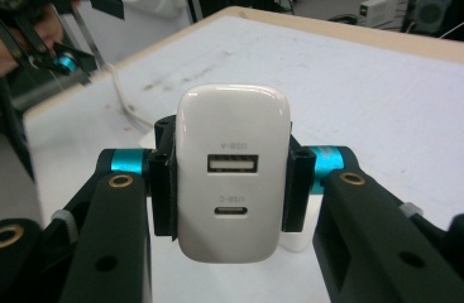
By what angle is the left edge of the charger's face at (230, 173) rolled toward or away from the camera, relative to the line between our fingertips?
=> Away from the camera by 3°
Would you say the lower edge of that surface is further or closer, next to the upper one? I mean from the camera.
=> Further
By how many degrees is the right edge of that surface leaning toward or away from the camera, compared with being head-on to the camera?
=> Away from the camera by 4°
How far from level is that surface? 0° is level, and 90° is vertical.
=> 57°
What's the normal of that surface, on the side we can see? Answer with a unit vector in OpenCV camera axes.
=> (0.08, 0.18, -0.98)
